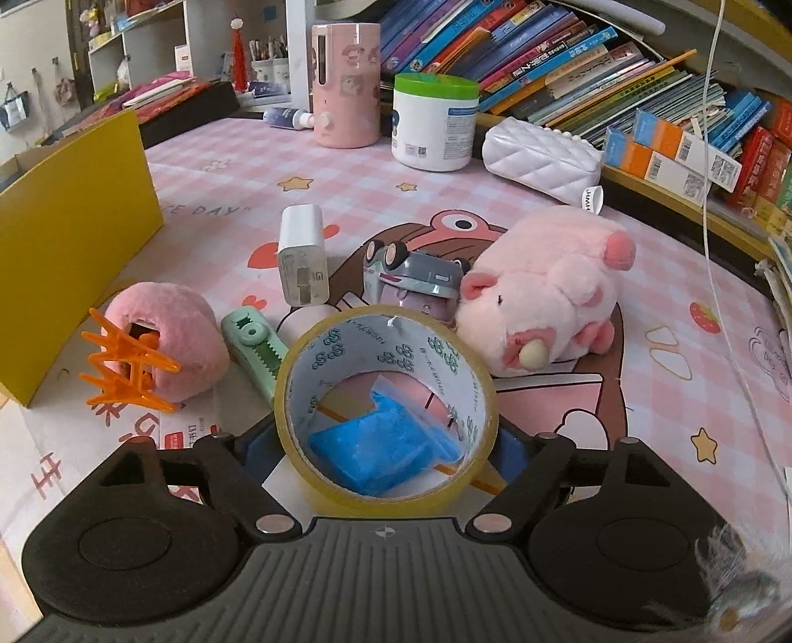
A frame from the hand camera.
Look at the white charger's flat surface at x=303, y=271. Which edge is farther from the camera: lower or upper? Lower
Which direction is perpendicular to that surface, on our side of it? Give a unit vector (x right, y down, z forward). x=0.19, y=0.66, z=-0.72
